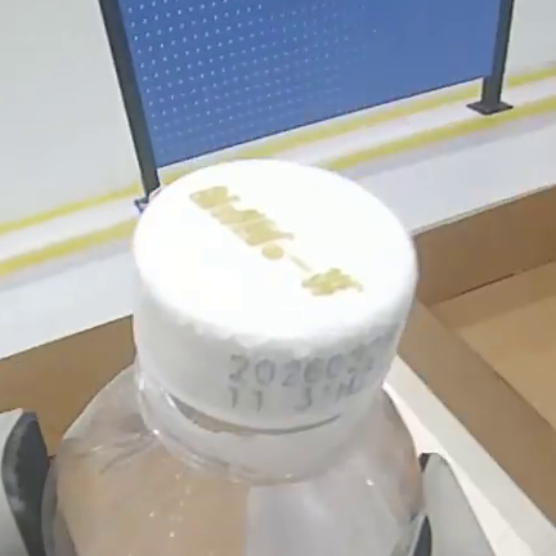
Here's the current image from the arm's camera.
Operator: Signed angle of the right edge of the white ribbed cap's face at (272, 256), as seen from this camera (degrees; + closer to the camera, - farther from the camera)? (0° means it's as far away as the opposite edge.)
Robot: -5
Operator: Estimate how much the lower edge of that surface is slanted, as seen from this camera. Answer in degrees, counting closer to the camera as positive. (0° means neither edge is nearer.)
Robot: 49
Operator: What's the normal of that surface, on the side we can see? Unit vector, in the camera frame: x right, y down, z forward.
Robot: x=0.07, y=-0.73, z=-0.68
